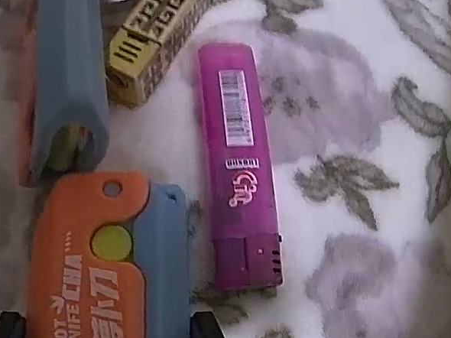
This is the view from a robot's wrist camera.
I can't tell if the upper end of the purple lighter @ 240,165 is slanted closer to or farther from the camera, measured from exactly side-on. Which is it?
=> Farther.
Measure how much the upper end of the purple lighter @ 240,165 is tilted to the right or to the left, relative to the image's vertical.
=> 6 degrees left.
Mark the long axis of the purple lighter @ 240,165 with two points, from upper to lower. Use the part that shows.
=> 223,41 and 249,289
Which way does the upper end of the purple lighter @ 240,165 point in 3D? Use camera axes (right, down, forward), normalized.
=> x=-0.08, y=-0.94, z=0.33
